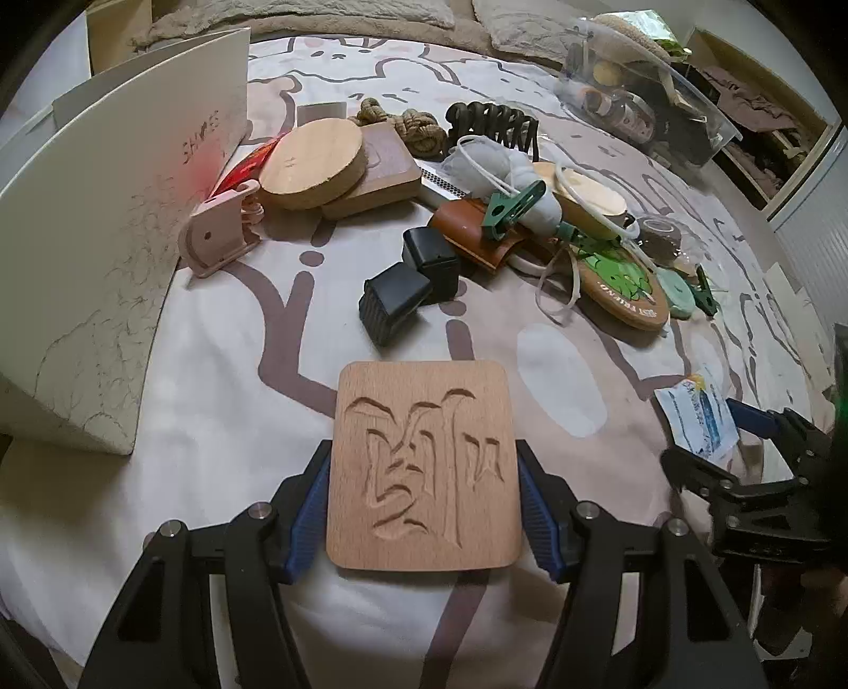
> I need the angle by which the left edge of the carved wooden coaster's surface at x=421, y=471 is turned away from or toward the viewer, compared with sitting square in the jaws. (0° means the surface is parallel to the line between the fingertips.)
Away from the viewer by 1 degree.
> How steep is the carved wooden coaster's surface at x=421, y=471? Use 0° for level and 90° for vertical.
10 degrees.
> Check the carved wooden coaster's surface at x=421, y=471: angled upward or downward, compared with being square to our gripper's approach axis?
Upward.
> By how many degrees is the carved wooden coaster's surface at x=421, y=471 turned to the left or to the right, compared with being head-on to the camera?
0 degrees.
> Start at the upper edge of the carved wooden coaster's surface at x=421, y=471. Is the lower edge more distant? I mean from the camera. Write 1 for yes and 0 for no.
0
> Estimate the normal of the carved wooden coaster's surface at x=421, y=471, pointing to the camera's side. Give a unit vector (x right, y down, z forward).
(0.01, -0.52, -0.86)
